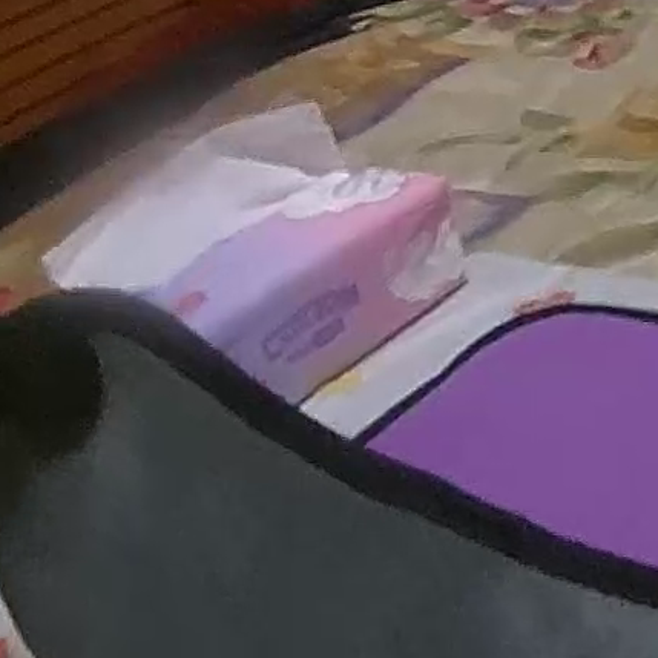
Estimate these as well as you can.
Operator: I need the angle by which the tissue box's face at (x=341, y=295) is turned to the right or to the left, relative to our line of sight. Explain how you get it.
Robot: Normal (right, down, forward): (0.64, 0.20, -0.75)
Result: to the right by 41°
